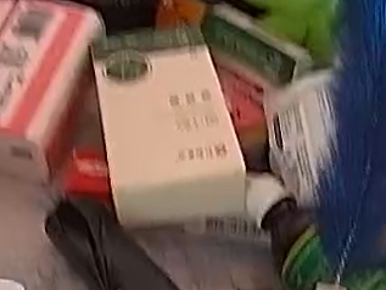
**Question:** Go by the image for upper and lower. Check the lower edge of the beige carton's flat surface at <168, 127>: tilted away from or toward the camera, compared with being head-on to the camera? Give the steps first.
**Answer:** Normal (right, down, forward): (-0.01, -0.70, -0.72)
Result: toward

